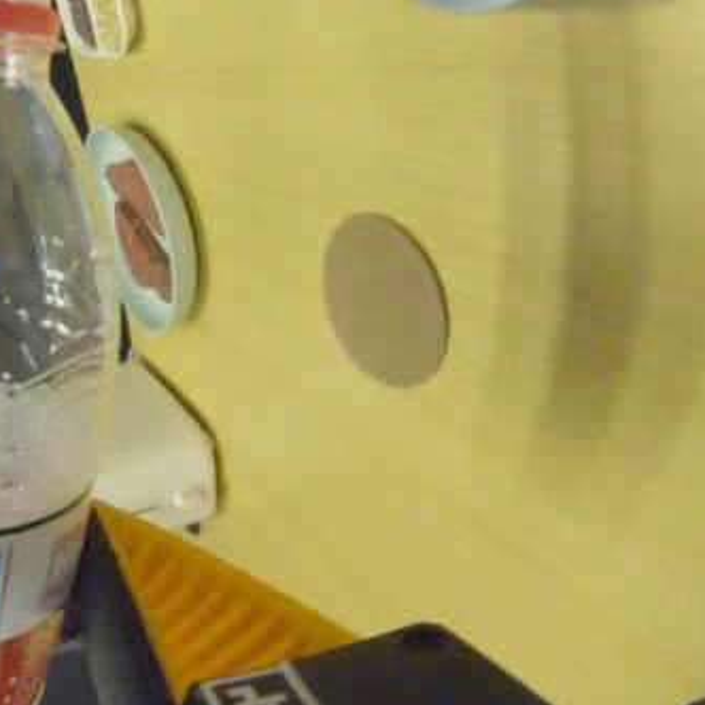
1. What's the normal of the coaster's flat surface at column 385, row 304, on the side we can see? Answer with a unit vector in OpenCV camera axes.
(-0.73, 0.37, -0.57)
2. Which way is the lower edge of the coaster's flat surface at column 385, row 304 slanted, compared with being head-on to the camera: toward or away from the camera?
away from the camera
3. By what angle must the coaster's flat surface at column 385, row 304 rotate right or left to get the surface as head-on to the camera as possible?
turn it right by 48°
